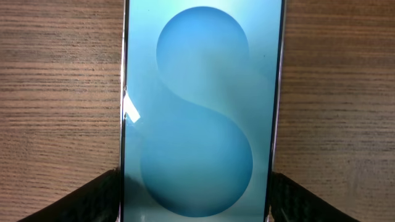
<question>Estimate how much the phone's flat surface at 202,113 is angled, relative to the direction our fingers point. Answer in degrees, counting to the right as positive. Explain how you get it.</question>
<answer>Normal (right, down, forward): x=0.05, y=0.06, z=-1.00
Fingers: x=0.00, y=-0.44, z=0.90
Result: 3</answer>
